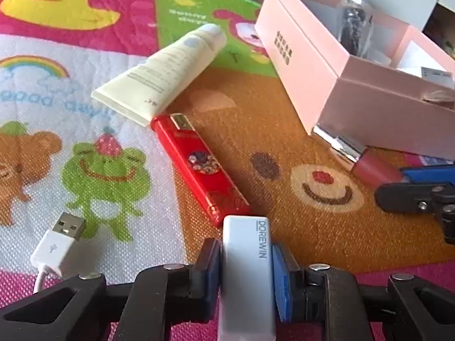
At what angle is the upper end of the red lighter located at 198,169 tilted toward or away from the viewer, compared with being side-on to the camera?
Away from the viewer by 35 deg.
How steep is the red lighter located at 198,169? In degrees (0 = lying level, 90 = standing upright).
1 deg.
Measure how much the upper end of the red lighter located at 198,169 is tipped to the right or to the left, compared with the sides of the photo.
To the left by 34 deg.
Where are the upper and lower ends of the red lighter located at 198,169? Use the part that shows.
161,113 and 236,224
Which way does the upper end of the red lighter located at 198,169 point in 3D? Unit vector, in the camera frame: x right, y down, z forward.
[-0.51, -0.69, 0.52]
